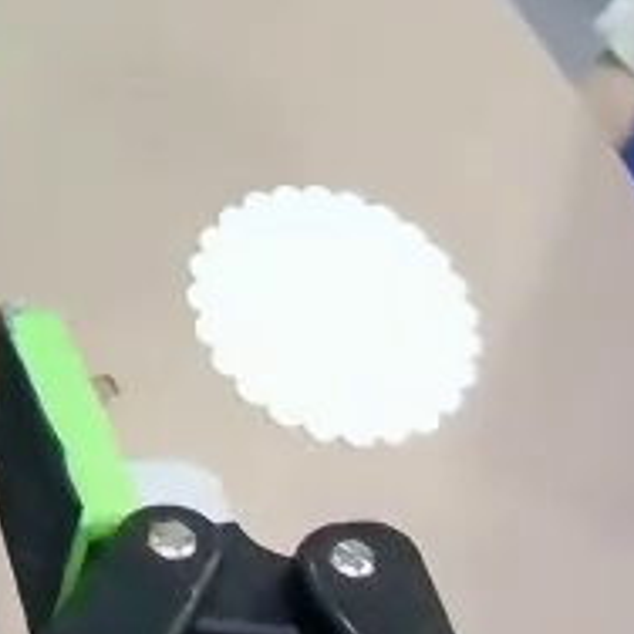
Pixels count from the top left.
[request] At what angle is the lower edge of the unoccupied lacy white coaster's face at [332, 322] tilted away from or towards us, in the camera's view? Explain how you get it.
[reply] Normal (right, down, forward): x=0.33, y=-0.61, z=-0.72
Result: 40° towards
